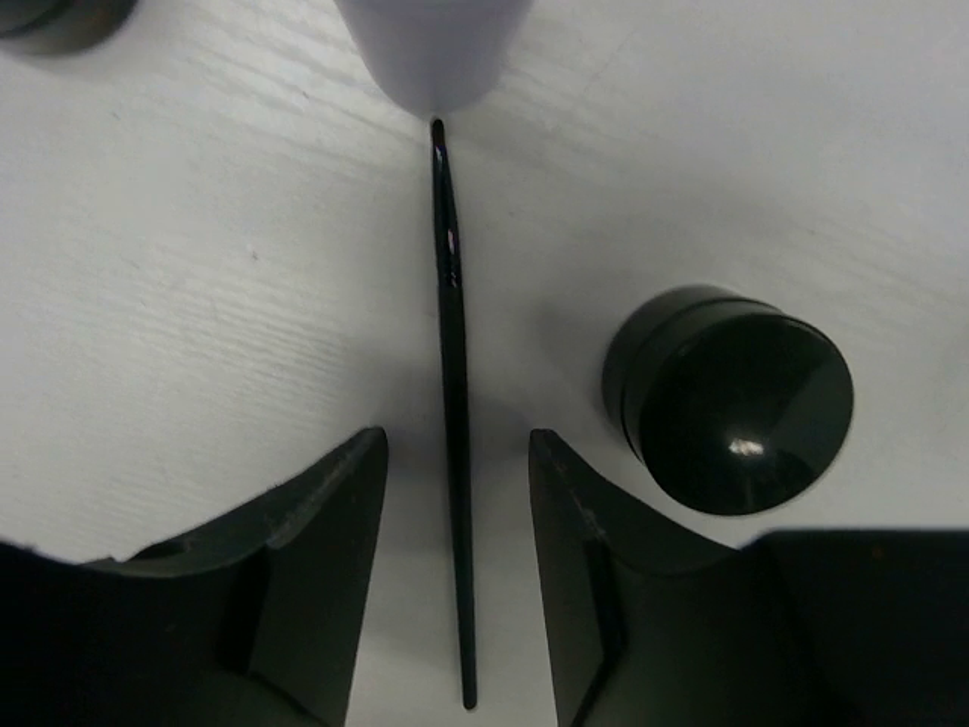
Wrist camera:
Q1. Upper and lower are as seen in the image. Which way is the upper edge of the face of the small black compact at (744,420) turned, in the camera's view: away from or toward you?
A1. toward me

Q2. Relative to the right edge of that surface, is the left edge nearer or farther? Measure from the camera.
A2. nearer

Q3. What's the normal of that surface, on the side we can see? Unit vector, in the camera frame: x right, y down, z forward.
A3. [0.07, 0.28, -0.96]

